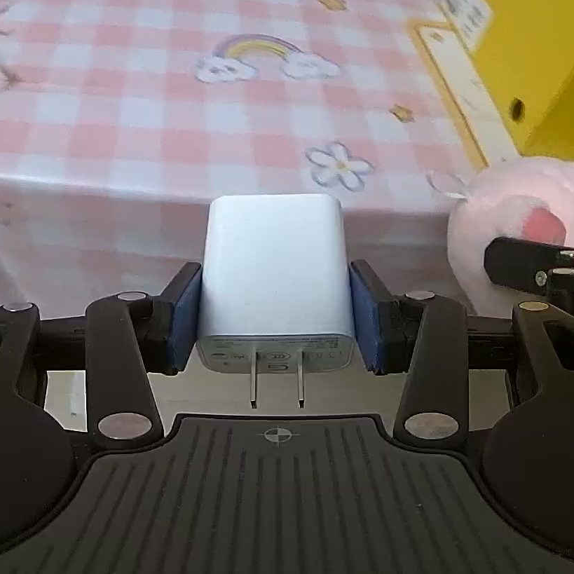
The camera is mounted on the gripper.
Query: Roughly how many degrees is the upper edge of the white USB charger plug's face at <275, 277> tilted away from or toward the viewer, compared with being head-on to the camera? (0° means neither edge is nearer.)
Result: 34 degrees away.
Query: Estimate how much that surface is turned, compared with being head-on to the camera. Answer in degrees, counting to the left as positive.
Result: 4
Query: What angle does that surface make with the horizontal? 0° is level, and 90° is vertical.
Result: 15 degrees.
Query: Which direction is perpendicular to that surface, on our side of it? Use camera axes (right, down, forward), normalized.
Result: x=-0.04, y=-0.54, z=-0.84
